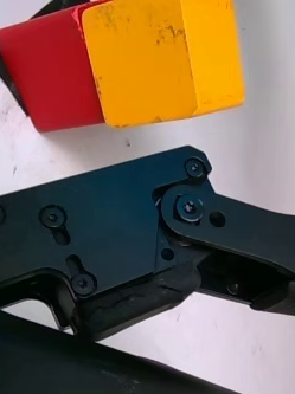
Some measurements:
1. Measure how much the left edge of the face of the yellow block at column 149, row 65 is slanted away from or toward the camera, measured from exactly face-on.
35 degrees away
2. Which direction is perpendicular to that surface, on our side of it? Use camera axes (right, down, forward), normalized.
x=-0.57, y=0.36, z=-0.74
